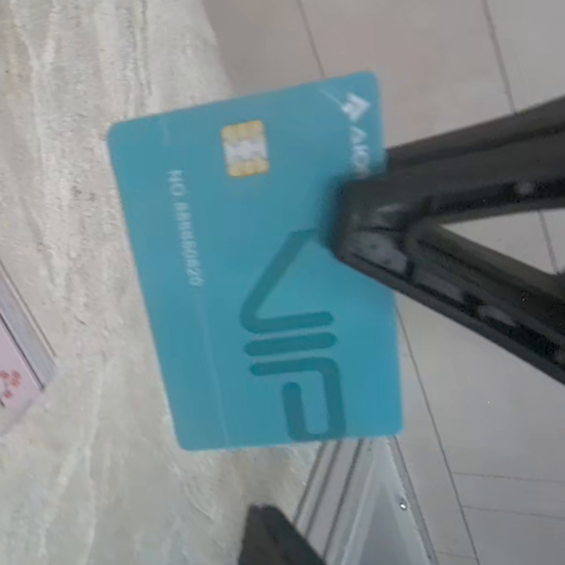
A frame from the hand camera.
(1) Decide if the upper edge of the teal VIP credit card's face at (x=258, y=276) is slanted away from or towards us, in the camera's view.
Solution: towards us
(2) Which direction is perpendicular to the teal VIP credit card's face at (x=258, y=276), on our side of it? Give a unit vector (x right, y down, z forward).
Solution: [0.11, 0.48, -0.87]
